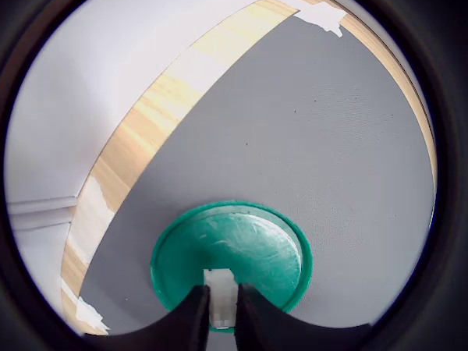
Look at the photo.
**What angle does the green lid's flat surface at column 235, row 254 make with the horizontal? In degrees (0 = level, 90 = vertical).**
2°.

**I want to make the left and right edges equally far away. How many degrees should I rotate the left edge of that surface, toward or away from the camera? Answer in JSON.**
{"turn": "away", "degrees": 1}

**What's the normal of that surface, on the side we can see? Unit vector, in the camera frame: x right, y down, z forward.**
x=0.00, y=-0.03, z=-1.00

